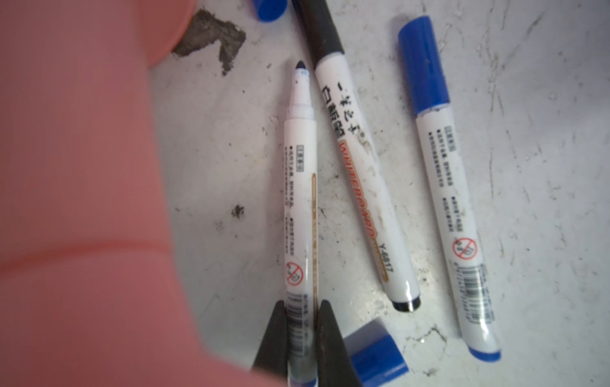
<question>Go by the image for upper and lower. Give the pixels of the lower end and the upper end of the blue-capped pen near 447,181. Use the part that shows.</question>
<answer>485,362 and 413,19</answer>
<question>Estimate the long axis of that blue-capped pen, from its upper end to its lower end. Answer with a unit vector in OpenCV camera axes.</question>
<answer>(0.24, 0.97, 0.04)</answer>
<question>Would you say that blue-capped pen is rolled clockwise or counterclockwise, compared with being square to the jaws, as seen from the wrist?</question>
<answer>counterclockwise</answer>
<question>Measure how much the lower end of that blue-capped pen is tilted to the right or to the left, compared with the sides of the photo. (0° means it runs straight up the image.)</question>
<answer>12° to the right</answer>
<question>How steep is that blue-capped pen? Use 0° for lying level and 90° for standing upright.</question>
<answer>1°</answer>
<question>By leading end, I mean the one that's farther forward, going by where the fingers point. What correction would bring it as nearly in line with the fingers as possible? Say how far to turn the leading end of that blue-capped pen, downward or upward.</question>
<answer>turn it 65° downward</answer>
